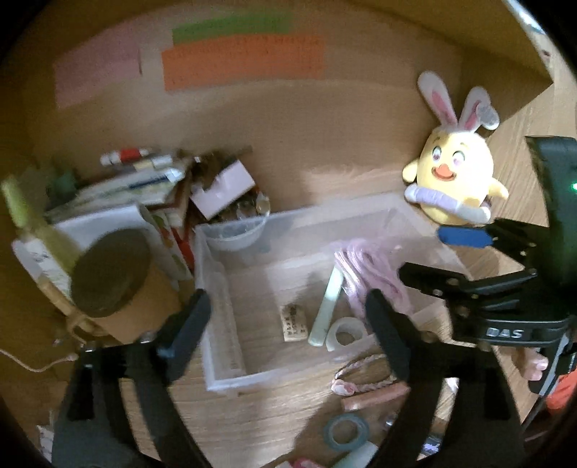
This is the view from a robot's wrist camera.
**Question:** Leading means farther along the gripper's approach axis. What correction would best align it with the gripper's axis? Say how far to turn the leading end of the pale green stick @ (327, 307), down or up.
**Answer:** Turn it 29° down

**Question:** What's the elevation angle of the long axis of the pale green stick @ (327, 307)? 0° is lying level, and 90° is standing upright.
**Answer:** 0°

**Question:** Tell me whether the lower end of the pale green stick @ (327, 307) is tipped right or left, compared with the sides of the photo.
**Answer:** Left

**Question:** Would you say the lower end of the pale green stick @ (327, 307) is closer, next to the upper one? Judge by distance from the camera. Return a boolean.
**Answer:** True

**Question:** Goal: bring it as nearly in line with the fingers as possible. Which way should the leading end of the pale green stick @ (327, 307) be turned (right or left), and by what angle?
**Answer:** Turn it 25° left

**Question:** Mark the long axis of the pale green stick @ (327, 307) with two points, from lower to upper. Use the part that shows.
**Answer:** (313, 346) and (340, 266)

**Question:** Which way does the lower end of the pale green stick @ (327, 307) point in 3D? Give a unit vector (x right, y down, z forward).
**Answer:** x=-0.37, y=0.64, z=-0.67

